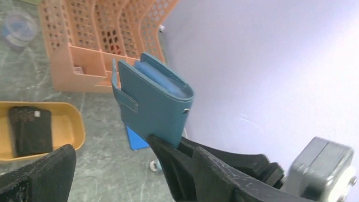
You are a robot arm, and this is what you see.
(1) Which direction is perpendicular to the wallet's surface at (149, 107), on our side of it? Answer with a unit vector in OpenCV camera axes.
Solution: [-0.56, 0.56, -0.61]
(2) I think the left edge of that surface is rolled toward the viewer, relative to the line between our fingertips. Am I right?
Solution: No
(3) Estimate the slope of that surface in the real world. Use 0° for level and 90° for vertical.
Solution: 72°
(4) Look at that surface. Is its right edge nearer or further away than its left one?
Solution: Nearer
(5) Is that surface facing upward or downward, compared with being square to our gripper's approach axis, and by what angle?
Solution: 2° down
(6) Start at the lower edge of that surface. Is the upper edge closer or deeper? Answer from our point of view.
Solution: Closer
